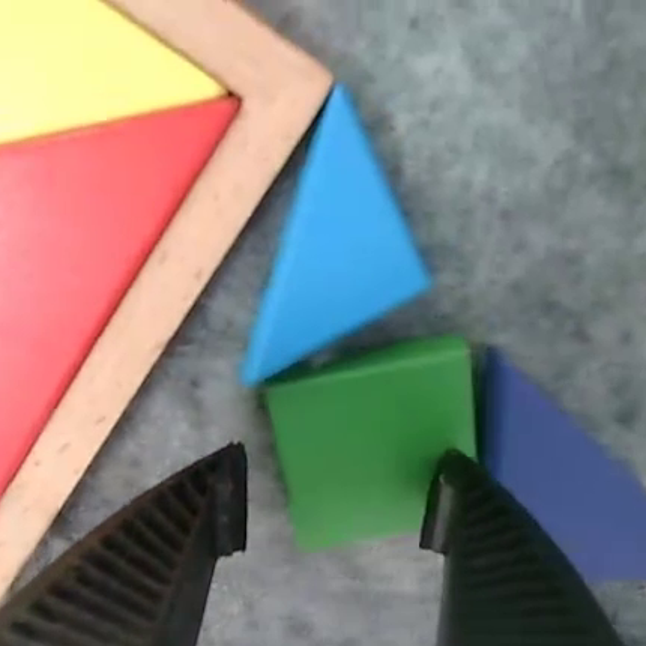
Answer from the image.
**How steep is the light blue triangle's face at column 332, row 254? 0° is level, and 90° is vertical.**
3°

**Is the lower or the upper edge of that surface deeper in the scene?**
the lower edge

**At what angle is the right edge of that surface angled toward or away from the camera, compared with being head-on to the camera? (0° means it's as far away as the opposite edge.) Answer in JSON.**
{"direction": "away", "degrees": 7}

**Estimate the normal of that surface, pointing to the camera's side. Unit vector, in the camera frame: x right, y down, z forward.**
(0.10, 0.29, -0.95)

